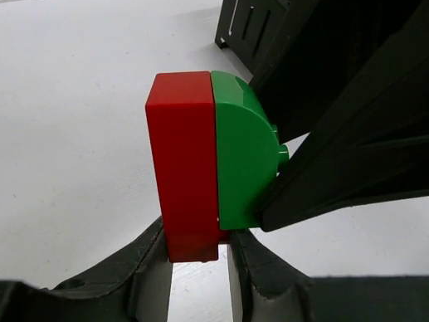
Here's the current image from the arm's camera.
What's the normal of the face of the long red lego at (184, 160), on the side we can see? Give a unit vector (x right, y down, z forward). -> x=0.07, y=0.53, z=-0.85
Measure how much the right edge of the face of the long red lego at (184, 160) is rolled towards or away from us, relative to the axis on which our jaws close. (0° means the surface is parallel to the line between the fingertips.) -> away by 3°
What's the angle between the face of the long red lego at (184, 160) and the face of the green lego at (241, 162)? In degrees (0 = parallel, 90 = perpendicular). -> 1°
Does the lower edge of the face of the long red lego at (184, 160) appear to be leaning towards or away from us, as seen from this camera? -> away
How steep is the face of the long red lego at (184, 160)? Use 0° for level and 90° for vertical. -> 66°
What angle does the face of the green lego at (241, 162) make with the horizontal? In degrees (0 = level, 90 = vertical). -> 65°
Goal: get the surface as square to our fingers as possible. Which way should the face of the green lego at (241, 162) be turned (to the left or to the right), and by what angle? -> turn it left by 4°
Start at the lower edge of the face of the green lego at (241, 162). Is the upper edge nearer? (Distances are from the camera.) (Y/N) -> Y
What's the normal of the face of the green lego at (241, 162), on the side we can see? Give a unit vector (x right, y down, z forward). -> x=0.07, y=0.51, z=-0.86
